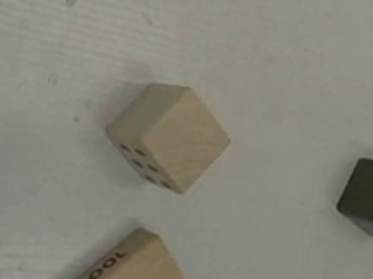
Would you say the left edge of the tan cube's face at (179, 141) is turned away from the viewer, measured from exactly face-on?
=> no
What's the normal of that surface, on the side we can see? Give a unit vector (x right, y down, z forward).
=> x=0.48, y=0.09, z=-0.87
